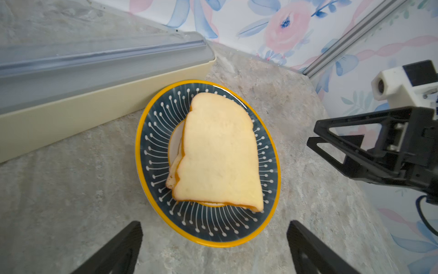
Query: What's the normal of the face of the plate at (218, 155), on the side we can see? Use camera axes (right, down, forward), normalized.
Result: [0.46, -0.41, -0.79]
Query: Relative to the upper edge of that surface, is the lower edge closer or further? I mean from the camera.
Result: closer
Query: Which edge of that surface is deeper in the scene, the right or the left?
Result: right
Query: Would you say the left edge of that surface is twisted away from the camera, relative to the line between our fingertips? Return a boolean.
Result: false
